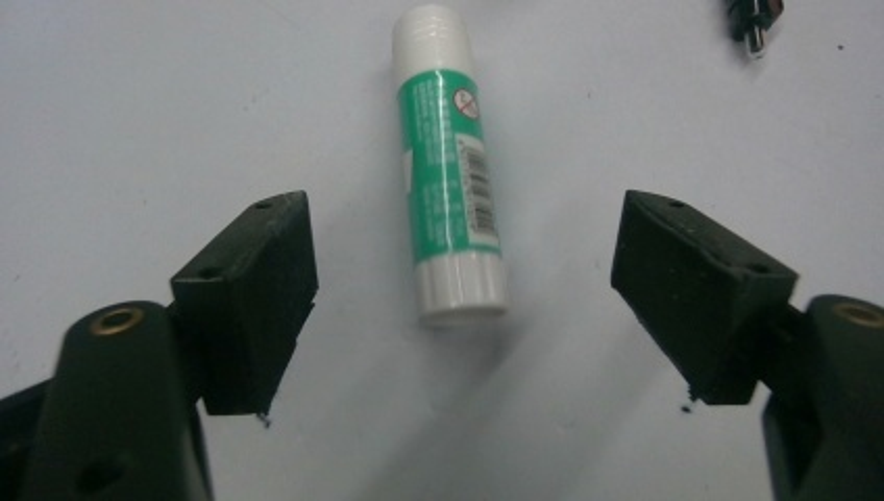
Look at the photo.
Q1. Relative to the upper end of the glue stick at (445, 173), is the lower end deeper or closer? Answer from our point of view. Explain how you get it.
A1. Ends: lower (466, 324); upper (423, 5)
Axis, upper to lower (right, down, forward): (0.12, 0.94, -0.32)
Result: Closer

